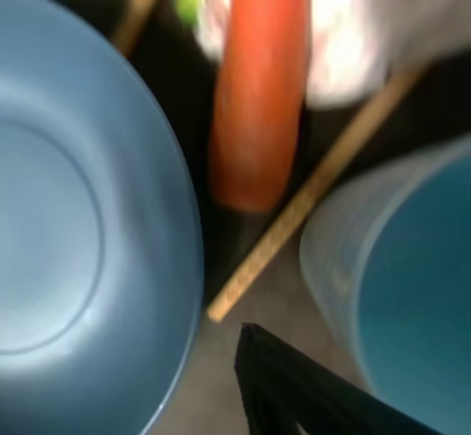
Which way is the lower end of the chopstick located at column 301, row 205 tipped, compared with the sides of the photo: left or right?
left
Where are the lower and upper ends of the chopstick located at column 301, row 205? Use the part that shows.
column 211, row 319 and column 415, row 61
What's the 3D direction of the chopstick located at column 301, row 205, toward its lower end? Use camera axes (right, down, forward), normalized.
x=-0.56, y=0.82, z=0.13
